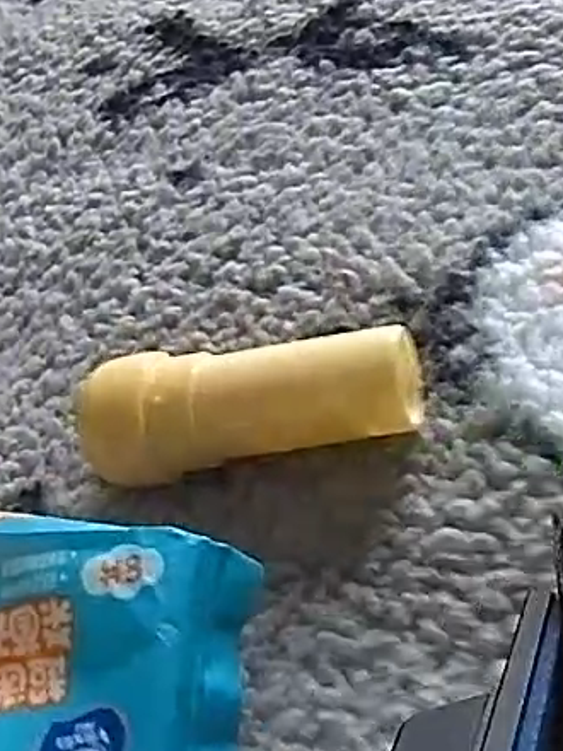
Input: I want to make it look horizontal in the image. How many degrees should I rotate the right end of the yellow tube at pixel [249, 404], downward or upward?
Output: Turn it down by 9°
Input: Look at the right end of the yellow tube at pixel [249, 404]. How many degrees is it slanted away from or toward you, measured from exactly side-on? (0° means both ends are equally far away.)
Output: Toward by 20°
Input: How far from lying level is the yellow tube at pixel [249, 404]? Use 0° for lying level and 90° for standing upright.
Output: 0°
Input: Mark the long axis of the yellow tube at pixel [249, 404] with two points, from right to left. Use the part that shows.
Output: [422, 379] and [78, 430]
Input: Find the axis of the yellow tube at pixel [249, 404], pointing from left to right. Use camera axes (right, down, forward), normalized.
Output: [0.94, -0.14, -0.31]
